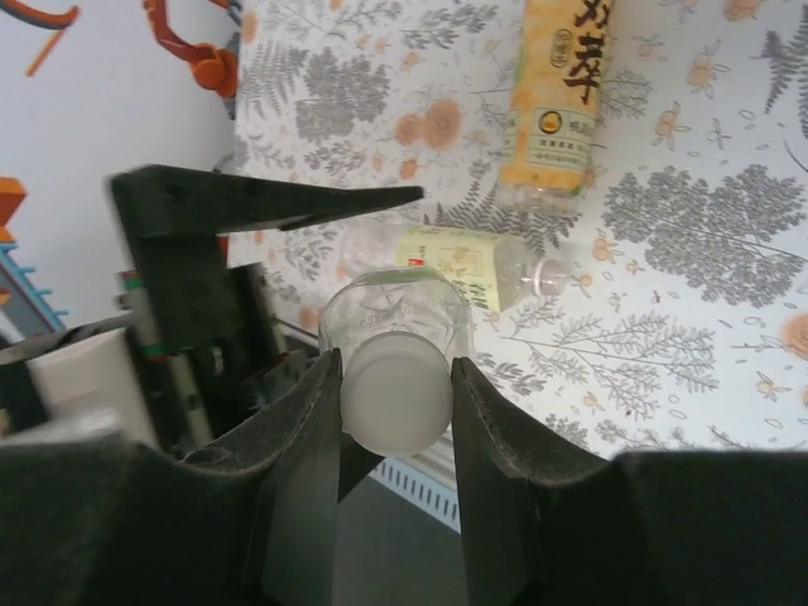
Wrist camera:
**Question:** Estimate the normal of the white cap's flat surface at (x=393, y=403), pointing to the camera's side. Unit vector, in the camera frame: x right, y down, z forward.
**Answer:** (0.02, 0.12, -0.99)

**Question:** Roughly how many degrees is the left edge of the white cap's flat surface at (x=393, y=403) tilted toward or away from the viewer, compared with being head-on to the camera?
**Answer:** 0°

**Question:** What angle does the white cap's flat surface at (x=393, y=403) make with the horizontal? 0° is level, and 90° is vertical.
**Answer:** 42°

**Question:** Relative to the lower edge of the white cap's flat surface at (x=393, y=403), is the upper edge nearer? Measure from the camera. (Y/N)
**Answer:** Y

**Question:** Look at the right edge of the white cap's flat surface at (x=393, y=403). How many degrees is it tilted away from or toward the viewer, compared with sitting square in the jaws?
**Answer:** 2° away from the viewer

